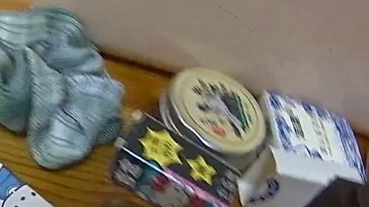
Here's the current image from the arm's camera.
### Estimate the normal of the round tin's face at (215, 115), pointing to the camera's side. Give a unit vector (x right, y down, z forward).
[0.39, -0.65, -0.65]

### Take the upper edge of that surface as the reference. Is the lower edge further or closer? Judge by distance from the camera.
closer

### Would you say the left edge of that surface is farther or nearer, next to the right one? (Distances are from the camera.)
nearer

